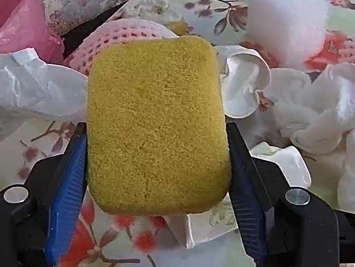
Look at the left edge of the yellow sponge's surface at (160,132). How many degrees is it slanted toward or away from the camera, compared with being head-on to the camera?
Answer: 6 deg away
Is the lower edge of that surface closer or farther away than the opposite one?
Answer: closer
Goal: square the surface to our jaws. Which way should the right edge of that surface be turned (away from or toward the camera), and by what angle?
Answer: turn it 7 deg away from the camera
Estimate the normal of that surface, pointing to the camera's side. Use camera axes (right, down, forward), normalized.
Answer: [-0.06, -0.32, -0.94]
